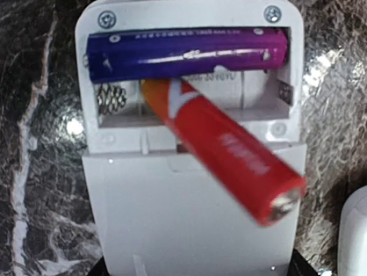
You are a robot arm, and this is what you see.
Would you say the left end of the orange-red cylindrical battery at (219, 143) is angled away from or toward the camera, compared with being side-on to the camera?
away from the camera

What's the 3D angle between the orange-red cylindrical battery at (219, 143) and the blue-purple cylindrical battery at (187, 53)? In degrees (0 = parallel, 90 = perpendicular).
67°

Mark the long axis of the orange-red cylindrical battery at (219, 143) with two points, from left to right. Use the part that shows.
(149, 75) and (290, 210)

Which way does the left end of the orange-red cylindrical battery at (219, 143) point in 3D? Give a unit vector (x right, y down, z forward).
x=-0.47, y=-0.52, z=0.71

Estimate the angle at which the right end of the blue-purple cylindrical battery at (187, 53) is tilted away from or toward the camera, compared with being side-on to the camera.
away from the camera by 5°

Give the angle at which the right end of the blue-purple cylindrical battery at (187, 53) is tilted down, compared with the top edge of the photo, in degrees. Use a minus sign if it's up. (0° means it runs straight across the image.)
-4

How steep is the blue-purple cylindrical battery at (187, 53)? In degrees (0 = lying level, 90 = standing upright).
3°

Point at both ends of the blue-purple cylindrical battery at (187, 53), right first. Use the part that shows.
(288, 48) and (87, 61)

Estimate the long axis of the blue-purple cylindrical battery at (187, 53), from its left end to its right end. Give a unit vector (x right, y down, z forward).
x=1.00, y=-0.09, z=0.05

